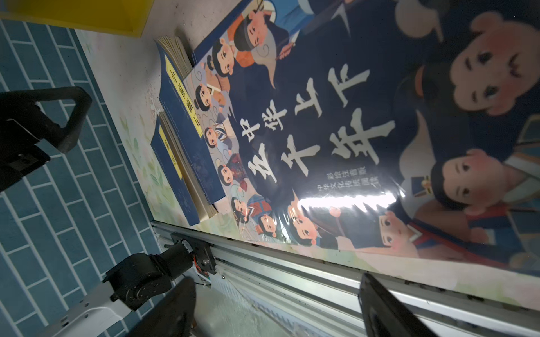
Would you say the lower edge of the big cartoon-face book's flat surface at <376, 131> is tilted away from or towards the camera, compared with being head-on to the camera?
Away.

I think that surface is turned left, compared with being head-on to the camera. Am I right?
Yes.

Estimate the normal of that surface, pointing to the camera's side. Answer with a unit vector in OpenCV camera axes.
(-0.62, 0.29, -0.73)

